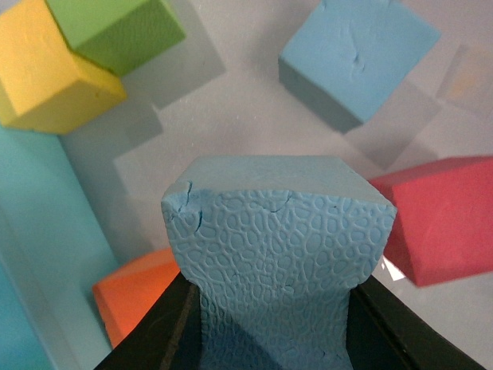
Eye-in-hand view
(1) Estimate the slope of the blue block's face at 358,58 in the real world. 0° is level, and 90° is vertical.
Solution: 3°
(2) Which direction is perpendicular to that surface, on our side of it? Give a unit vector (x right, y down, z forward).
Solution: (-0.13, 0.06, -0.99)
